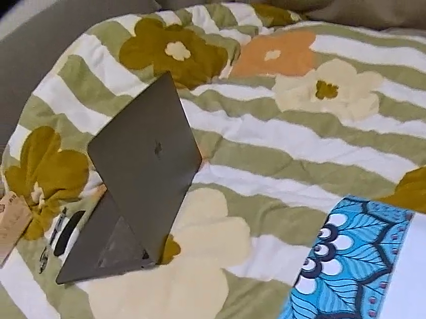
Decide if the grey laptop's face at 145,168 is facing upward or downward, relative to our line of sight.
Up
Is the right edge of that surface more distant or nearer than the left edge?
More distant
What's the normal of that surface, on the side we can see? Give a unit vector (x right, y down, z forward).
[0.91, -0.20, -0.36]
